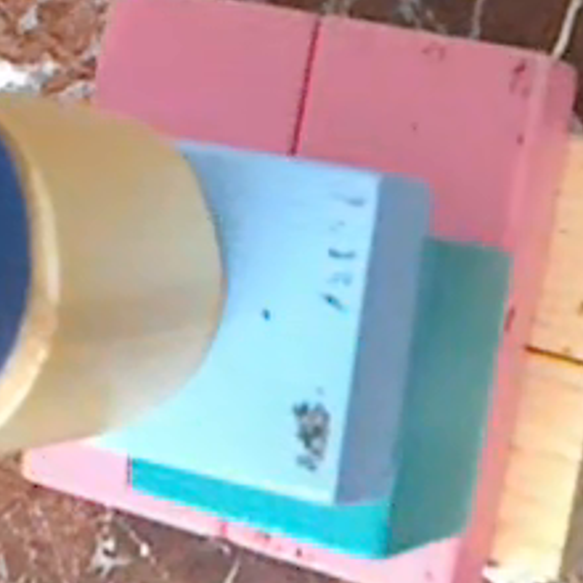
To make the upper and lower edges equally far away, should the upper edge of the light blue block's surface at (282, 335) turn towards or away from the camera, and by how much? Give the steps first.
Normal (right, down, forward): x=-0.42, y=-0.03, z=-0.91
Result: turn it 1° towards the camera
